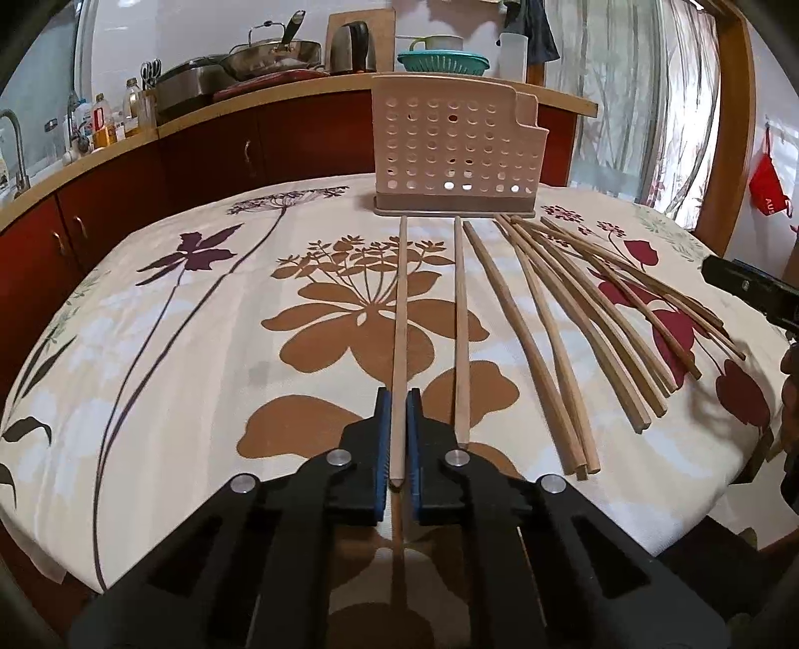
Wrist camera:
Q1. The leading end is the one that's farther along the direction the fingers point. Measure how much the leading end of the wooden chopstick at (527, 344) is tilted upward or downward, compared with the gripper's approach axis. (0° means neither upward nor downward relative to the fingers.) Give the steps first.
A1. Ends: upper (465, 223); lower (576, 470)
Axis, lower to upper (right, down, forward): x=-0.04, y=-0.66, z=0.75
Fingers: x=-0.01, y=-0.27, z=0.96
Result: Up by 26 degrees

